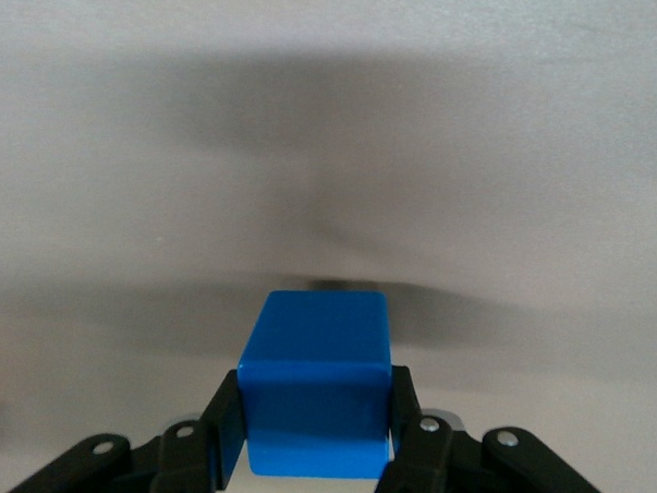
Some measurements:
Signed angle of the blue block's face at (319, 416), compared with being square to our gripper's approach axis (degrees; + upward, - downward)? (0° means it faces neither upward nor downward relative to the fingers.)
-9
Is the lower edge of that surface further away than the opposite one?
Yes
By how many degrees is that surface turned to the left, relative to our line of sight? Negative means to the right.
8
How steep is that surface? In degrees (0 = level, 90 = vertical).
9 degrees
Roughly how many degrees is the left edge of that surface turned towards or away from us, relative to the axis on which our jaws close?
Away by 4 degrees
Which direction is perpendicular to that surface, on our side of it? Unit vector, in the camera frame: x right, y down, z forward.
(-0.09, 0.31, -0.95)
